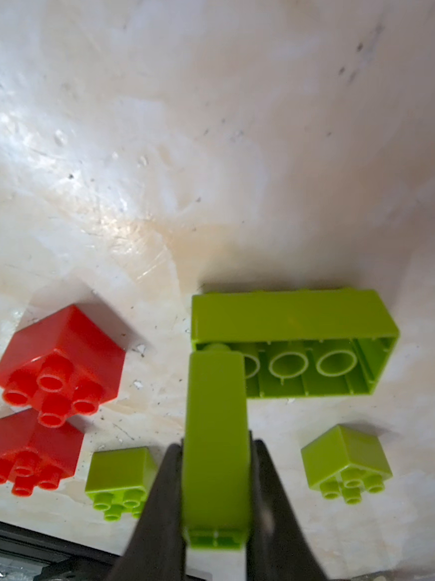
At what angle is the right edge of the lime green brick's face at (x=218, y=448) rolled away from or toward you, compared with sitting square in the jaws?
2° away from me
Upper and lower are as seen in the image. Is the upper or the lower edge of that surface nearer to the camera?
the lower edge
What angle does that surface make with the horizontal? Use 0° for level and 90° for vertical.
84°
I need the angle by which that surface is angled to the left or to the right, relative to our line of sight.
3° to the right
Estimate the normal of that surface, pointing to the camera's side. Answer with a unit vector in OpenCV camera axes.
[0.05, -0.67, -0.74]
